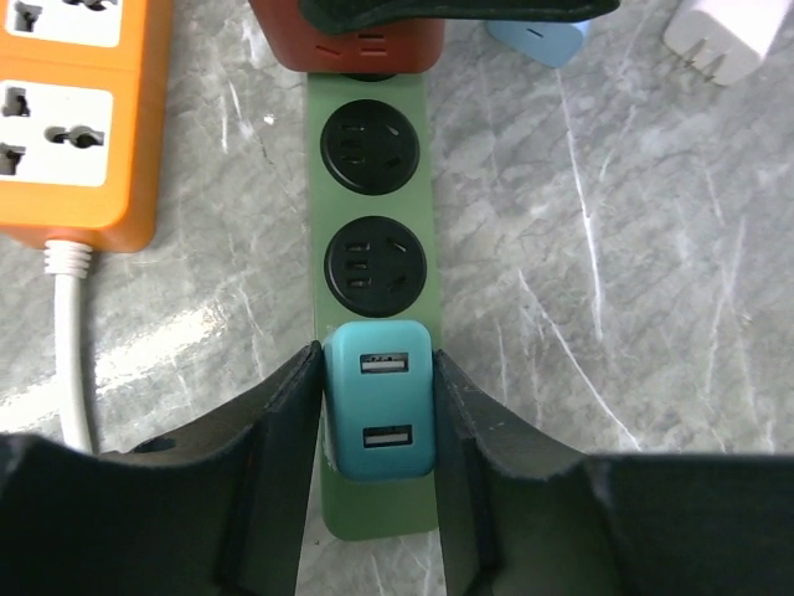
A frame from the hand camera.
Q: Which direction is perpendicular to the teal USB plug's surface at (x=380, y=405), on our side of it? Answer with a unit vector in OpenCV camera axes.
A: [0.10, -0.11, -0.99]
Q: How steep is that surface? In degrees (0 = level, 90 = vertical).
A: 7 degrees.
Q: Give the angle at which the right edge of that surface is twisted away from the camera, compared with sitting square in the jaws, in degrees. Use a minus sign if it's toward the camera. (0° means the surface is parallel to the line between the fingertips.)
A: 6
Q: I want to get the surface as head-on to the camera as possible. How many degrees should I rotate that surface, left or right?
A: Turn it left by 4 degrees.
